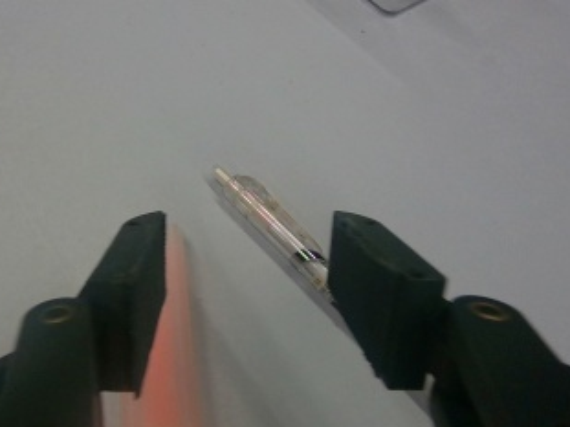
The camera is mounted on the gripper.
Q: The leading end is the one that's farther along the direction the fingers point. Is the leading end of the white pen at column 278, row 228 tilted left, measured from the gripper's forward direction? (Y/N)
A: Y
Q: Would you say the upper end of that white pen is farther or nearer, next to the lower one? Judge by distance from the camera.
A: Farther
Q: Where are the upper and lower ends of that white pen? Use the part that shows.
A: column 217, row 165 and column 341, row 294
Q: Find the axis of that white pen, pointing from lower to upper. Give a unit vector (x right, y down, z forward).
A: [-0.68, -0.70, 0.19]
